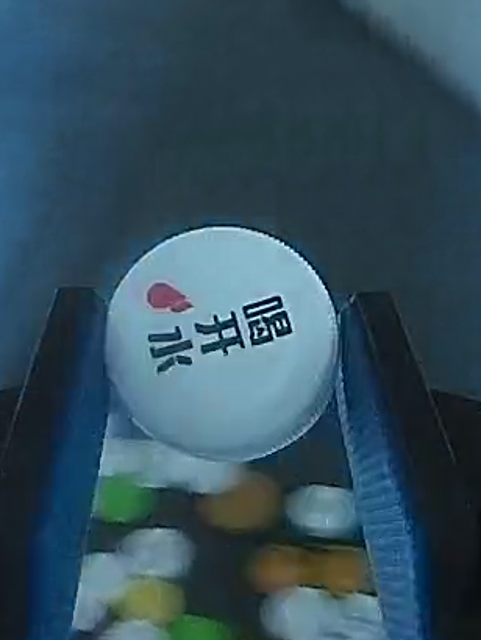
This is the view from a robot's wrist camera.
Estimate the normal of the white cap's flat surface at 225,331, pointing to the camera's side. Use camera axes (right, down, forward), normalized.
[-0.04, -0.38, -0.93]
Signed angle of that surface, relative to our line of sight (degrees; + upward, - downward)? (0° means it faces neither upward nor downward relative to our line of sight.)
21
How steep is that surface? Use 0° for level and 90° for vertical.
10 degrees.
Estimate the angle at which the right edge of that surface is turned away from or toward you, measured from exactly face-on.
4 degrees toward.
